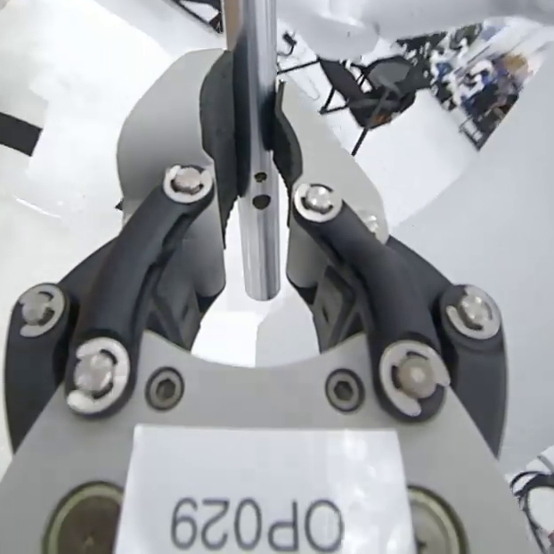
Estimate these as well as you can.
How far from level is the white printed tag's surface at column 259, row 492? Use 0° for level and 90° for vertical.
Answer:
42 degrees
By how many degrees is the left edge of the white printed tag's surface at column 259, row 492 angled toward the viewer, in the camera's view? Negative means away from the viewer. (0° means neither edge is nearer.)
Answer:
2
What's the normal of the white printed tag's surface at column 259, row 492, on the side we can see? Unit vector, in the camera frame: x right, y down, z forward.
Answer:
x=0.07, y=-0.48, z=-0.87
